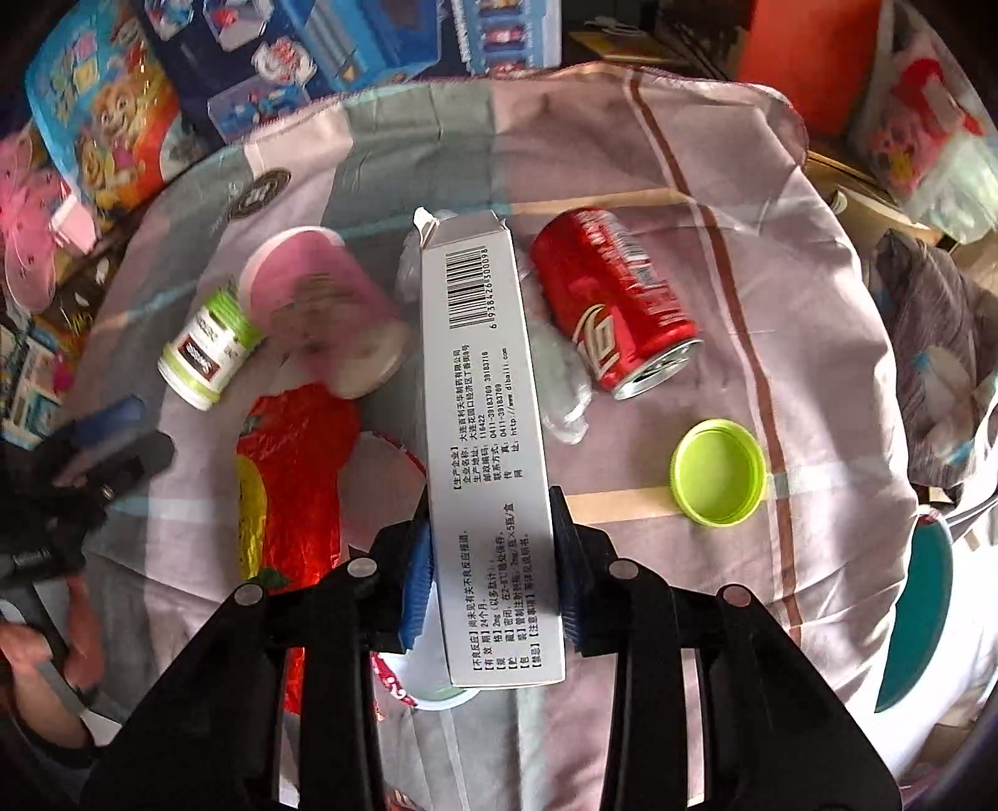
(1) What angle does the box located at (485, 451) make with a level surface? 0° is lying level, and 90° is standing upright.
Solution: 6 degrees
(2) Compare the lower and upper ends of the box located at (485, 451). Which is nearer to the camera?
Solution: lower
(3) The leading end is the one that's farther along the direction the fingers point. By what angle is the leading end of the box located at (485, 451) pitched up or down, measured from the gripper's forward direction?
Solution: 60 degrees up
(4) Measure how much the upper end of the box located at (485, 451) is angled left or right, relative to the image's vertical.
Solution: 5 degrees left
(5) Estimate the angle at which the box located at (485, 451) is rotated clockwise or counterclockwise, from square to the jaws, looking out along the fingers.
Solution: 6 degrees counterclockwise
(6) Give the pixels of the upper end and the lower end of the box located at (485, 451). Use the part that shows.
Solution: (466, 212) and (506, 688)
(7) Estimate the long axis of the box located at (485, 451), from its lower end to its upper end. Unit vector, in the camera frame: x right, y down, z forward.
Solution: x=-0.09, y=-0.96, z=0.25
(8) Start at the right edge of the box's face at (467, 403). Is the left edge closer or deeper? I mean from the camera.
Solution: deeper
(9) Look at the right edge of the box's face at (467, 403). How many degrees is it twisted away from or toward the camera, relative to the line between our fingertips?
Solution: 12 degrees toward
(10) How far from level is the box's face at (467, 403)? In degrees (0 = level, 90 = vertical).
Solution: 8 degrees
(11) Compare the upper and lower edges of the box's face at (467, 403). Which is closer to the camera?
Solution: lower
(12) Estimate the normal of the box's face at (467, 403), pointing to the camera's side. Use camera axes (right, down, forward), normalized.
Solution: x=-0.19, y=-0.26, z=-0.95
